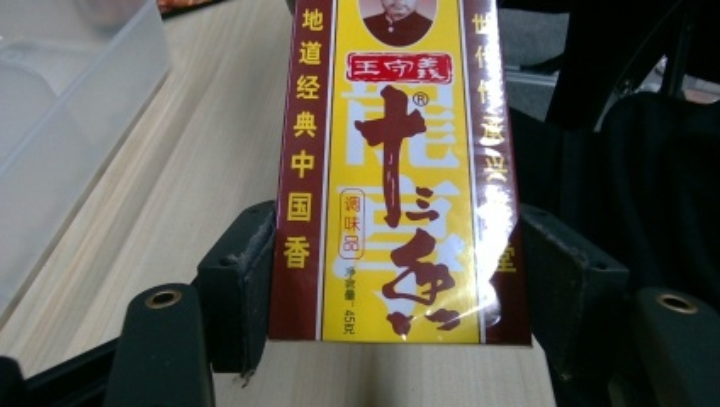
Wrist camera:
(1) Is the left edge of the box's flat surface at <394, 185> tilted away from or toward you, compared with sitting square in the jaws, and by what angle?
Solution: 0°
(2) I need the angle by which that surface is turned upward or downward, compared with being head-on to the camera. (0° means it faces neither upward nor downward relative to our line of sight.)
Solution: 21° upward
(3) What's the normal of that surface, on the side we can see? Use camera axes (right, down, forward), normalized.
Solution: [0.00, -0.31, -0.95]
